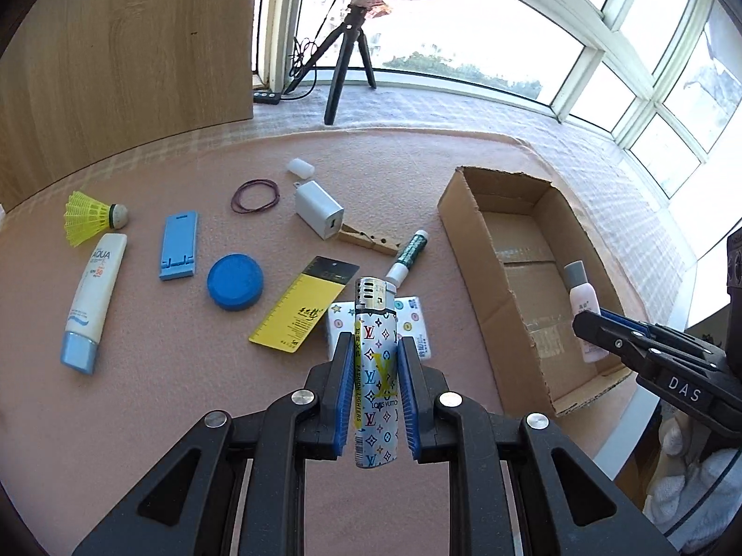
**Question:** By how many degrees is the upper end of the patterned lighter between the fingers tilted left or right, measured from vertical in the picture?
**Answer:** 1° left.

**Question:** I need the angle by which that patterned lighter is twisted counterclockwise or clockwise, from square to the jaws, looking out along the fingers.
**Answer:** 1° counterclockwise.

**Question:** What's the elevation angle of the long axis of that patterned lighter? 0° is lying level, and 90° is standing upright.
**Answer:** 15°.

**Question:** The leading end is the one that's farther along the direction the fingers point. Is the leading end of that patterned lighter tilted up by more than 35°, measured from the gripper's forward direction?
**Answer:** Yep.

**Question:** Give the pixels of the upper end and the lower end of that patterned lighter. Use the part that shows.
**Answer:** x=373, y=277 and x=377, y=468

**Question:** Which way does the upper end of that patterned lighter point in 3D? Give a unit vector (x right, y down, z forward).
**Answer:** (-0.02, -0.97, 0.25)

